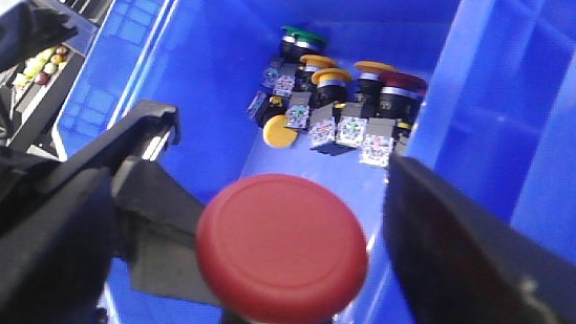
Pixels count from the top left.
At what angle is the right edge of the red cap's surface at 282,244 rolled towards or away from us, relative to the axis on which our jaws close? Away from us by 2°
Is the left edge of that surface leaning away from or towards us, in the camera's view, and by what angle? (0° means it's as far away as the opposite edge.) Towards us by 4°
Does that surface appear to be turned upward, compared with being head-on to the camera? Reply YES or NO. YES
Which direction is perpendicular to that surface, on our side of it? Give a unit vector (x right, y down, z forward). (0.07, -0.65, -0.76)
